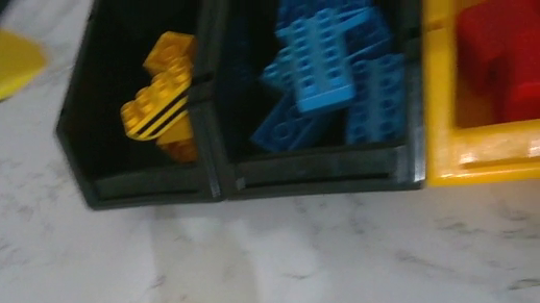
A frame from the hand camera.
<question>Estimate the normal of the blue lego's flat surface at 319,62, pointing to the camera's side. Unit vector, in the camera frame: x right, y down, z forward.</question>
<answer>[-0.29, -0.50, -0.82]</answer>
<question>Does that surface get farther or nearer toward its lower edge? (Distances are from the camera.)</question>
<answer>Nearer</answer>
